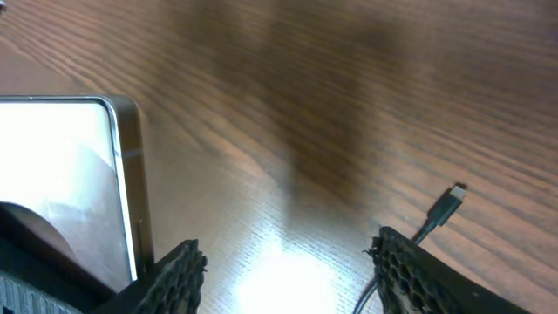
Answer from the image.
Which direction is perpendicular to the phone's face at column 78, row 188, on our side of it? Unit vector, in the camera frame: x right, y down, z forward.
x=-0.33, y=0.09, z=-0.94
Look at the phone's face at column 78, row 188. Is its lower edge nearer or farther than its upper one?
farther
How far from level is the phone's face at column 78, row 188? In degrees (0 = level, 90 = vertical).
6 degrees
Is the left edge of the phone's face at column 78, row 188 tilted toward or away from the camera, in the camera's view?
away from the camera
